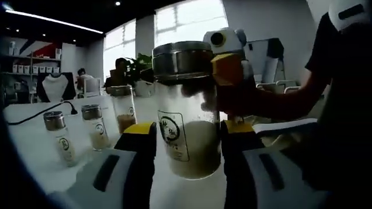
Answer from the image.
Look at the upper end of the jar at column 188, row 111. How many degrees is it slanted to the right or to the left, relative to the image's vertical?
4° to the left
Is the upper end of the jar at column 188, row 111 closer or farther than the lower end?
closer
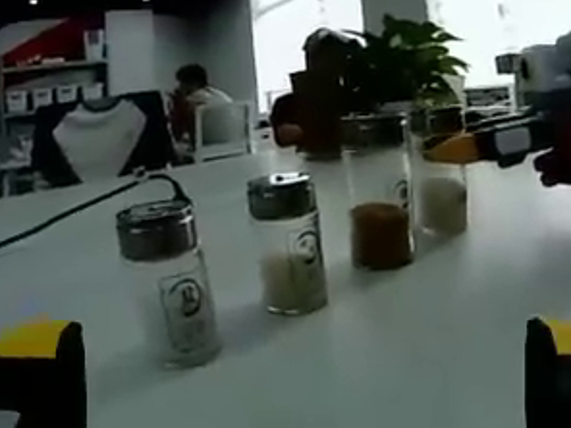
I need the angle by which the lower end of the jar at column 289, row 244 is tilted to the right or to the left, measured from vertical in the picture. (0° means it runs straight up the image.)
8° to the right
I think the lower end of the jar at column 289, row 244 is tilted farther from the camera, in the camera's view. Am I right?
yes
